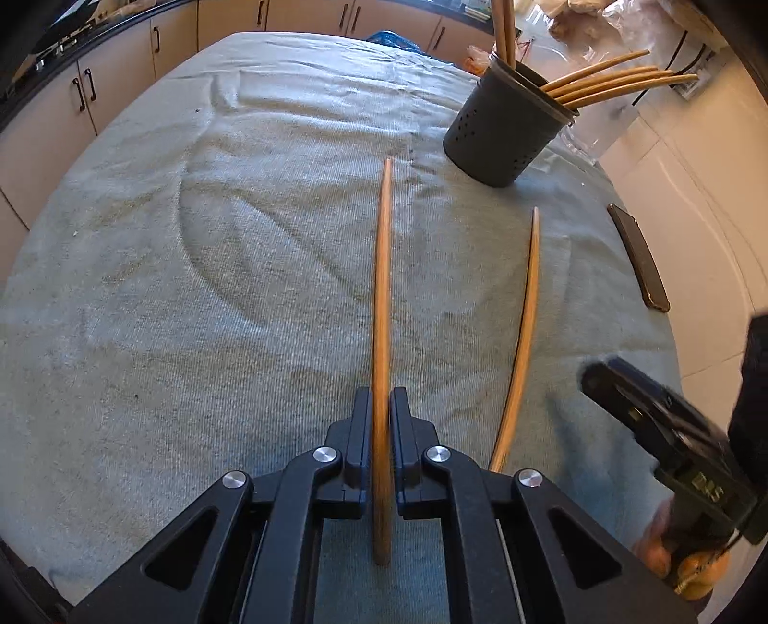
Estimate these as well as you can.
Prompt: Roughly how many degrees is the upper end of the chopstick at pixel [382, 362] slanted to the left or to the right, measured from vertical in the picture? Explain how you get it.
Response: Ends: upper [383, 156]; lower [380, 565]
Result: 0°

